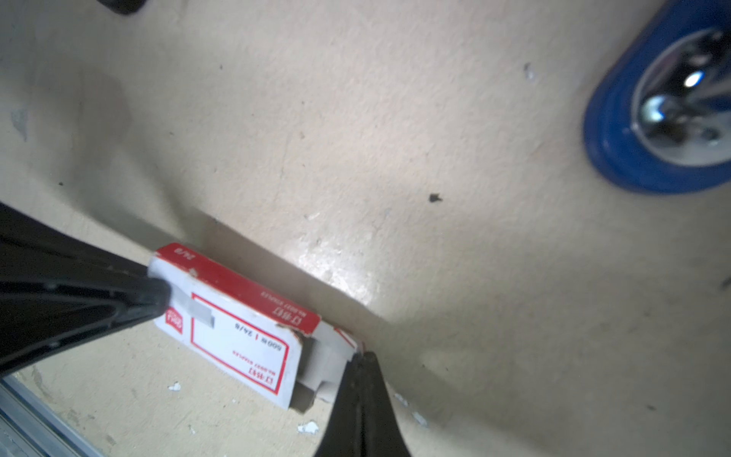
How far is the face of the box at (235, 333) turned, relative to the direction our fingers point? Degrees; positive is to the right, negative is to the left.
-18
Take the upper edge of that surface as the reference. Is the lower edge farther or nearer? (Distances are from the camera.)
farther
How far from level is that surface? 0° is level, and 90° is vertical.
7 deg
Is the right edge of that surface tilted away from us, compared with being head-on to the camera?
no
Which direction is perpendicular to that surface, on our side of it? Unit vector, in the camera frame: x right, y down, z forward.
x=-0.28, y=0.27, z=-0.92
